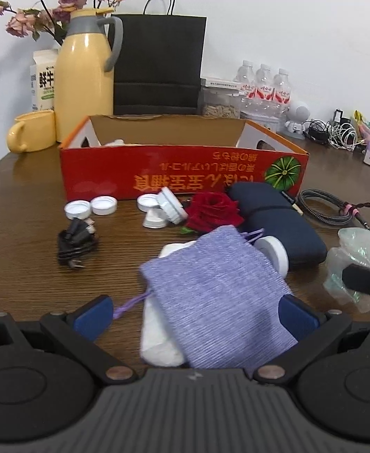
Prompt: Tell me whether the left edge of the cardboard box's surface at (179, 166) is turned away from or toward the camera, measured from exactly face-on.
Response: Toward the camera

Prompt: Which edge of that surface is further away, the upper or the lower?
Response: The lower edge

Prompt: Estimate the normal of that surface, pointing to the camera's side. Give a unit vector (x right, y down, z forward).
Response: [0.20, 0.59, -0.78]

